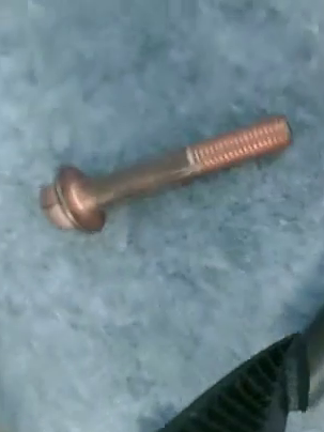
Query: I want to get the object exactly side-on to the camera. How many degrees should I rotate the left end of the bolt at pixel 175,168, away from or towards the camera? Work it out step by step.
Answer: Ends: left 45,213; right 289,129
Axis, right to left (right, down, forward): x=-0.86, y=0.32, z=0.40
Result: Turn it 22° towards the camera
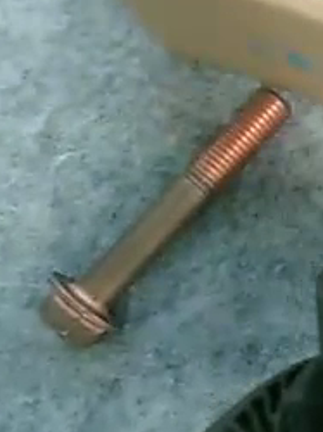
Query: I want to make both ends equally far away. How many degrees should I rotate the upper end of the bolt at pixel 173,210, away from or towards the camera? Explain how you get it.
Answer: Ends: upper 281,96; lower 55,333
Axis, lower to upper (right, down, forward): x=0.67, y=-0.74, z=-0.03
Result: Turn it 1° away from the camera
